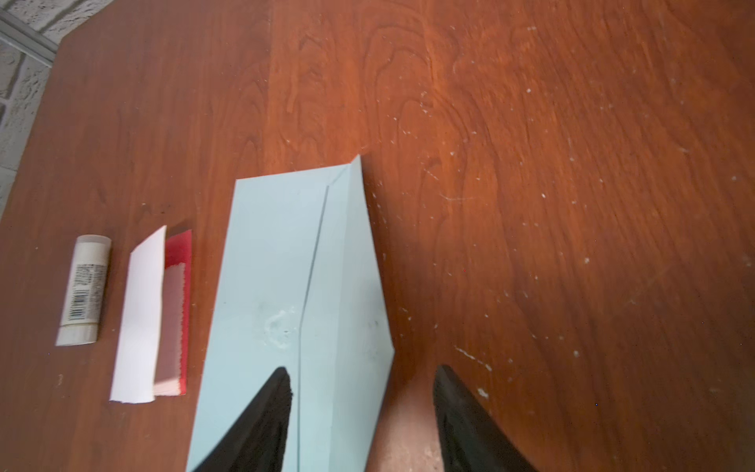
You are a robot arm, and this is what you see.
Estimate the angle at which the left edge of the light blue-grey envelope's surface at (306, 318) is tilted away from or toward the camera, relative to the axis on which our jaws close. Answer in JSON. {"direction": "away", "degrees": 22}
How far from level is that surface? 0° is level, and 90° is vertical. 0 deg.
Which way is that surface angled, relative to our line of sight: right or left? Left.
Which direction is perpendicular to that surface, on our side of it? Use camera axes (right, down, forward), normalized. x=-0.31, y=-0.23, z=-0.92
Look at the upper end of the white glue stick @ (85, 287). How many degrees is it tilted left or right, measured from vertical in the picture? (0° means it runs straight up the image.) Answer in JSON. {"direction": "right", "degrees": 10}
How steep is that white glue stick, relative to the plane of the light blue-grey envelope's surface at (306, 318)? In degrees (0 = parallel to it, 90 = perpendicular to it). 0 deg.
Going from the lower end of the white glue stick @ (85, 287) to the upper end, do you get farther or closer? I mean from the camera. Farther.
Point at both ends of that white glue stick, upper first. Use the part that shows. (95, 234) and (75, 345)
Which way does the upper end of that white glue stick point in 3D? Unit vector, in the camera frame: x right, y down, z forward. x=-0.14, y=-0.95, z=0.28
